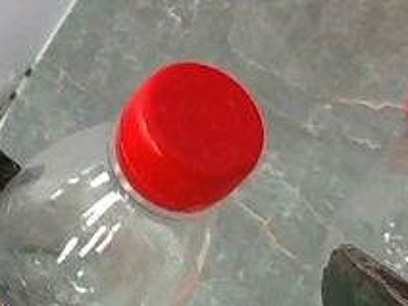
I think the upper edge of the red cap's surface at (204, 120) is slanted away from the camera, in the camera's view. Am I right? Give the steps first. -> Normal (right, down, forward): (0.36, -0.45, -0.82)
Result: Yes.
